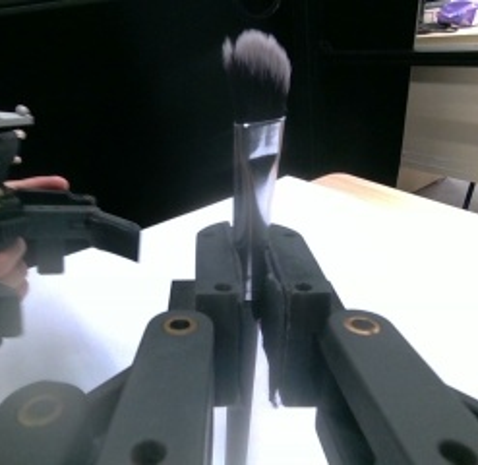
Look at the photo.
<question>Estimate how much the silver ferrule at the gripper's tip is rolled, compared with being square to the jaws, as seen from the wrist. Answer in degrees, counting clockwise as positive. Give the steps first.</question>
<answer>Ends: lower (248, 299); upper (261, 118)
Axis, upper to lower (right, down, forward): x=-0.06, y=0.94, z=0.34
Fingers: x=-0.07, y=-0.31, z=0.95
Result: 2</answer>
